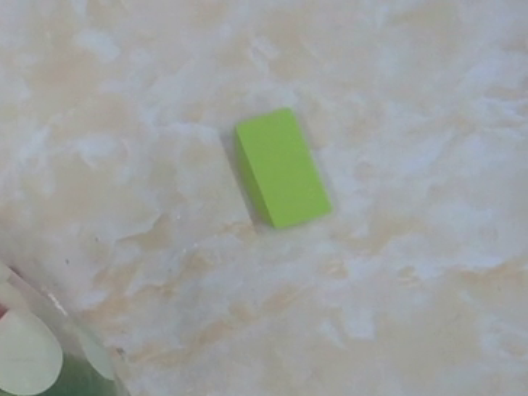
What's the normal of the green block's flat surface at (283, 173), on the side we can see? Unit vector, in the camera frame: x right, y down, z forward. [0.24, -0.34, -0.91]
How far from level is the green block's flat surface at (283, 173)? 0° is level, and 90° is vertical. 1°
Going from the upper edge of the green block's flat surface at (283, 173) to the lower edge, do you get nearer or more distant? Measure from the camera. nearer
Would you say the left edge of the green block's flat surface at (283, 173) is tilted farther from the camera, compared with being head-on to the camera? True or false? false
